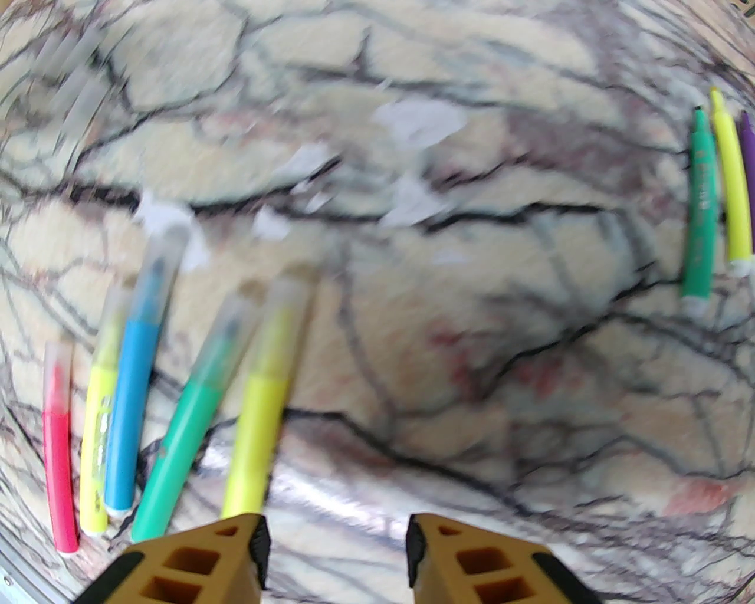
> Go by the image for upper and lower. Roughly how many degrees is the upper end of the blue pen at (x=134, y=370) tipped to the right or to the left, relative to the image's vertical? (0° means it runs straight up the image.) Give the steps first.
Ends: upper (x=173, y=225); lower (x=116, y=516)
Result: right by 11°
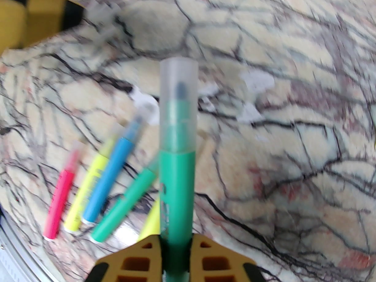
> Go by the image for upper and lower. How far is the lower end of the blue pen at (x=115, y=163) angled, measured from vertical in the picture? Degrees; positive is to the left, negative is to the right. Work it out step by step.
Ends: lower (x=85, y=224); upper (x=148, y=103)
Result: 28
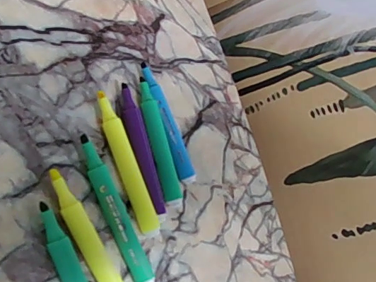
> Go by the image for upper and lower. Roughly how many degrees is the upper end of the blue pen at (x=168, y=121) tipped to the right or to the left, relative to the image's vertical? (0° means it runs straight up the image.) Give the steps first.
Ends: upper (x=145, y=61); lower (x=190, y=181)
Result: left by 20°
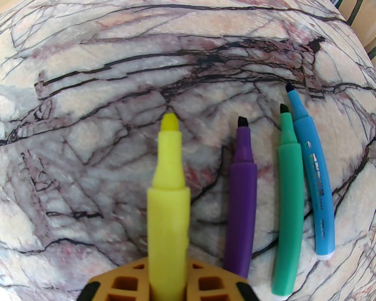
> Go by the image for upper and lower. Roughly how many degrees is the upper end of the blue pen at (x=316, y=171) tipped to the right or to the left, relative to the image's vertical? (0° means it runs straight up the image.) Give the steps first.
Ends: upper (x=289, y=84); lower (x=322, y=260)
Result: left by 11°
